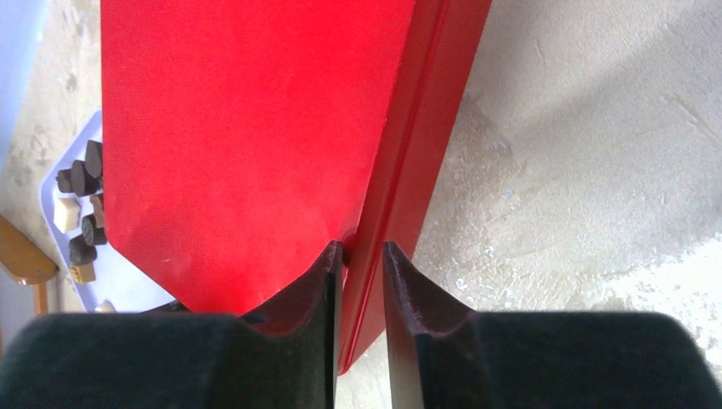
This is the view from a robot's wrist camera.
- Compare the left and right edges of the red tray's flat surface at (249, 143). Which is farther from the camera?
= Left
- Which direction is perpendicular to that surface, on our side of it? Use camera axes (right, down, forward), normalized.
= x=-0.53, y=0.17, z=-0.83
